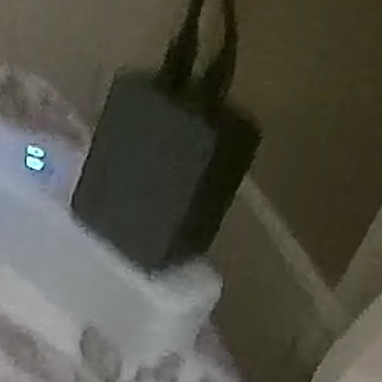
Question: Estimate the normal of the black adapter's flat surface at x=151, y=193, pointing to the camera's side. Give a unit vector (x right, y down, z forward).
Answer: (-0.46, 0.20, -0.87)

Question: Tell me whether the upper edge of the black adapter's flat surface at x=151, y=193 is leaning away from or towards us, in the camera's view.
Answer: Towards us

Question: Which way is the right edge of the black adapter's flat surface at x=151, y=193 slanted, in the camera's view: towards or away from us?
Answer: Towards us

